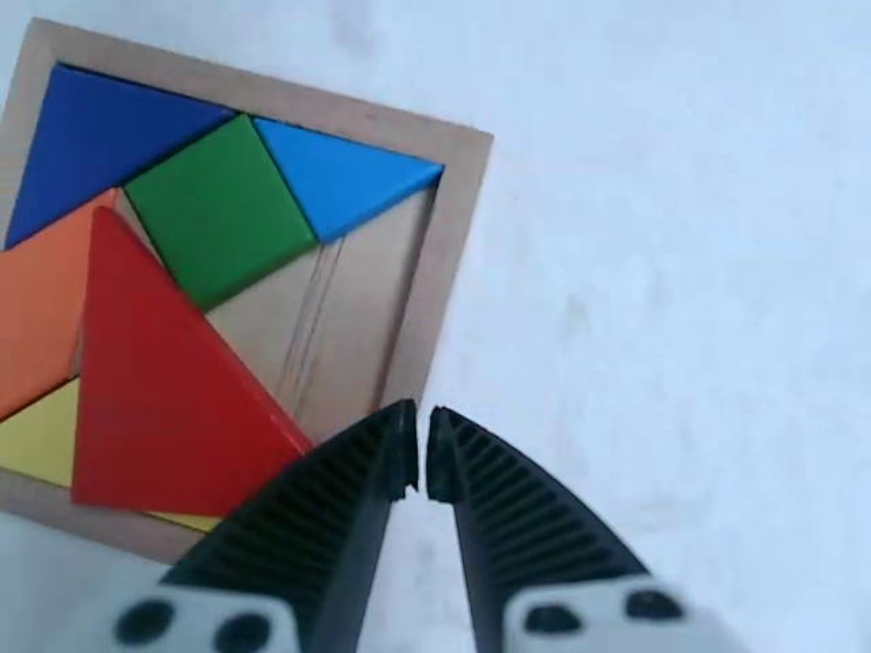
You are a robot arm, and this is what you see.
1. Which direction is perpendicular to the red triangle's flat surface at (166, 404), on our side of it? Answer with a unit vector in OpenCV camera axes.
x=-0.11, y=0.01, z=-0.99
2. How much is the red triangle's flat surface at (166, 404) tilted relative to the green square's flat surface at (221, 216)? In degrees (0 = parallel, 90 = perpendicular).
3 degrees.
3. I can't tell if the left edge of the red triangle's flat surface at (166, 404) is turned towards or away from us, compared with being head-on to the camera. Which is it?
Away.
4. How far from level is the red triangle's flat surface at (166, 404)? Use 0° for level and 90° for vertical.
2 degrees.
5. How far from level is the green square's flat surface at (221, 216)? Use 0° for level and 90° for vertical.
4 degrees.
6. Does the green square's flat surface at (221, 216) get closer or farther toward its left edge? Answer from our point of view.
Farther.
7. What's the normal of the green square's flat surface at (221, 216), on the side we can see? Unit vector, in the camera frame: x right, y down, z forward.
x=-0.14, y=-0.02, z=-0.99
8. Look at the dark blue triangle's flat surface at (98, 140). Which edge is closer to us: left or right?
Right.
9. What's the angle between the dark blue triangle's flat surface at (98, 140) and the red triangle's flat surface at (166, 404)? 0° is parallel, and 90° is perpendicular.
2 degrees.
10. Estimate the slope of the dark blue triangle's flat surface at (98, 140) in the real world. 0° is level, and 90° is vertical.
3 degrees.
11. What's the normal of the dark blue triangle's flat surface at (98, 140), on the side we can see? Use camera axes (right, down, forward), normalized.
x=-0.12, y=-0.03, z=-0.99
